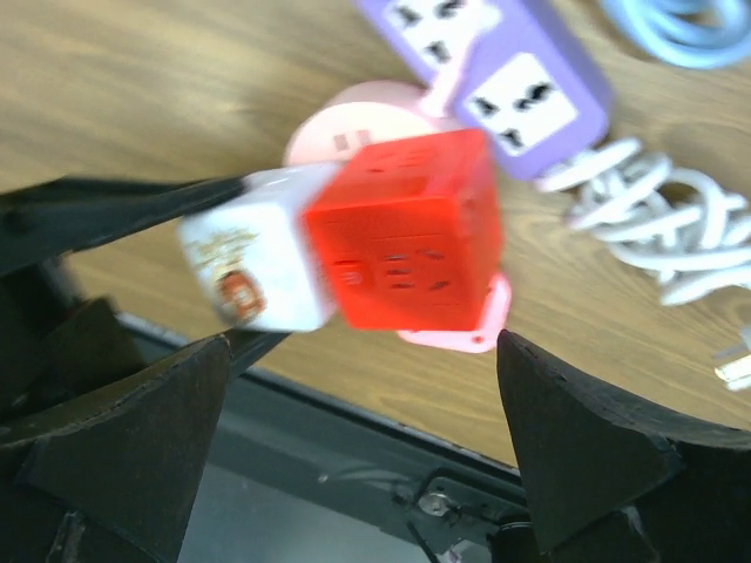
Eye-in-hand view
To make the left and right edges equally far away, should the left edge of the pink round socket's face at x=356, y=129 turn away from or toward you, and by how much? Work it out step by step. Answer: Normal (right, down, forward): x=-0.31, y=0.46, z=-0.83
Result: Turn it 20 deg toward me
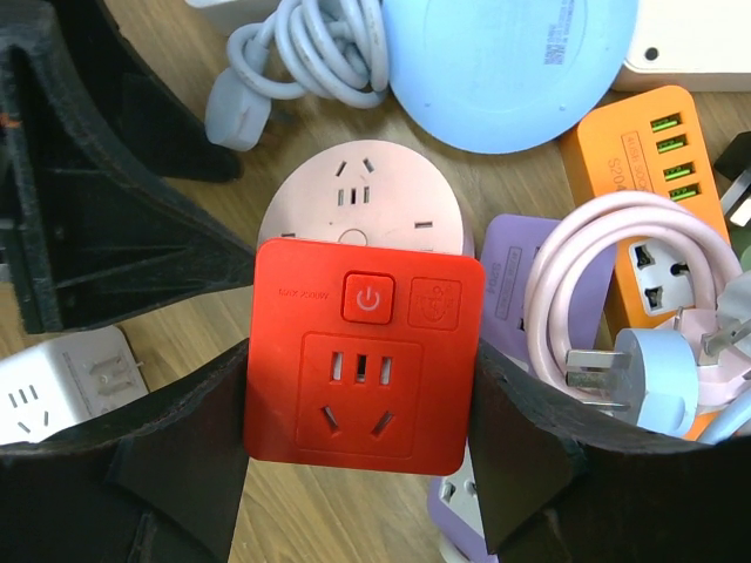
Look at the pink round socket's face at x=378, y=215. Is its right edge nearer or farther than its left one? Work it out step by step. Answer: Normal (right, down, forward): x=-0.29, y=-0.21, z=-0.93
Result: Nearer
